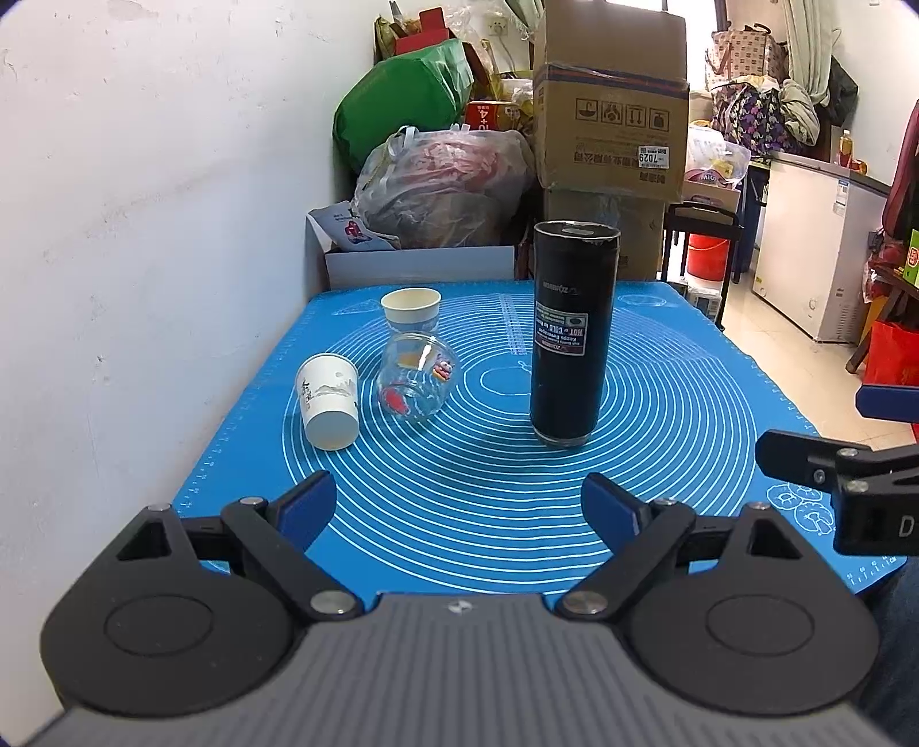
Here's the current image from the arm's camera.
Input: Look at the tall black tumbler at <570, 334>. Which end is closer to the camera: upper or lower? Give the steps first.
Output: Ends: lower <560, 447>; upper <575, 221>
Axis, upper to lower (right, down, forward): (0.06, 0.86, 0.52)
Result: The upper end
